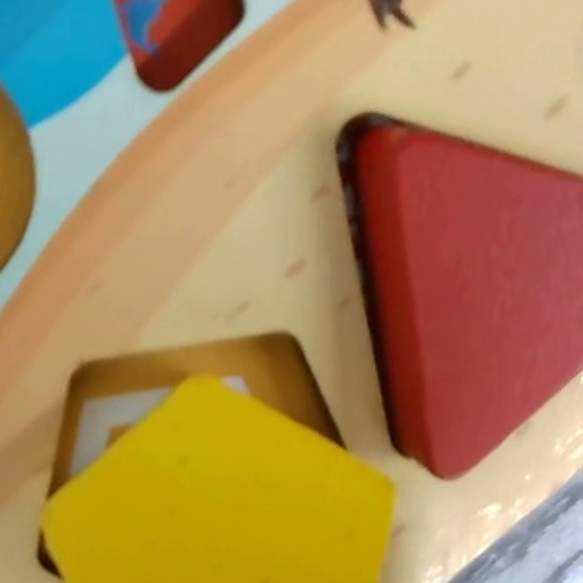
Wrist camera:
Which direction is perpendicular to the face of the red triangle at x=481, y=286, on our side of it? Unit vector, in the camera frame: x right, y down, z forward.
x=0.29, y=0.12, z=-0.95

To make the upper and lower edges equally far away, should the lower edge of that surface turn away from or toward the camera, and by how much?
turn it toward the camera by 8°

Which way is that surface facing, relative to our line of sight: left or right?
right

